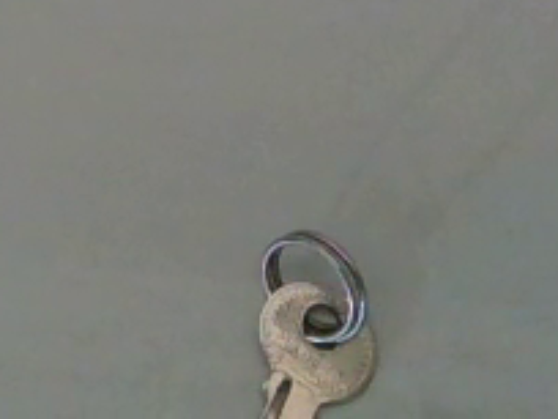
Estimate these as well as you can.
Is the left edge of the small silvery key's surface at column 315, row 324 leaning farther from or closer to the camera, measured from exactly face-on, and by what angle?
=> Closer by 3°.
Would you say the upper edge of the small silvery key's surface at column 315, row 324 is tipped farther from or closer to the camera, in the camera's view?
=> Farther.
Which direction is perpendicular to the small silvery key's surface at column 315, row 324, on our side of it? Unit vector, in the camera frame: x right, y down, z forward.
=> x=0.02, y=-0.30, z=-0.95
